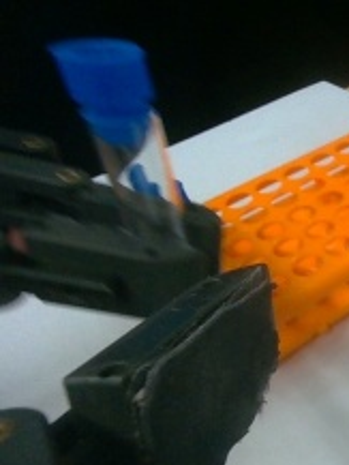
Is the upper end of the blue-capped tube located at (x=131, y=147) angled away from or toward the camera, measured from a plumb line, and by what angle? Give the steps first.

Ends: upper (x=93, y=39); lower (x=164, y=241)
Axis, lower to upper (right, down, forward): x=-0.22, y=-0.80, z=-0.55
Up: x=-0.40, y=-0.74, z=-0.54
Result: 1 deg toward the camera

